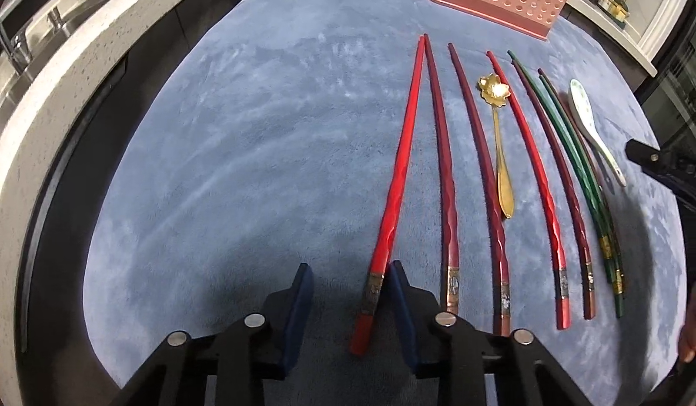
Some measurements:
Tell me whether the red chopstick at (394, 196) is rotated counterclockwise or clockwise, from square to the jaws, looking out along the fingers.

Clockwise

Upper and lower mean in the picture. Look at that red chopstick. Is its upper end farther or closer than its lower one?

Farther

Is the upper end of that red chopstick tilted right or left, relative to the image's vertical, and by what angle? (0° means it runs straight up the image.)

12 degrees right

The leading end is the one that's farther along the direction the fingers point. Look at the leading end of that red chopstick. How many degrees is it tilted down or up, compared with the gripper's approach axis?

51 degrees up

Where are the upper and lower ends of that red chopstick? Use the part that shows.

(422, 35) and (355, 354)

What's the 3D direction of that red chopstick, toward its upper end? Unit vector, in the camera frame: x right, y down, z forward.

x=0.26, y=-0.89, z=0.38

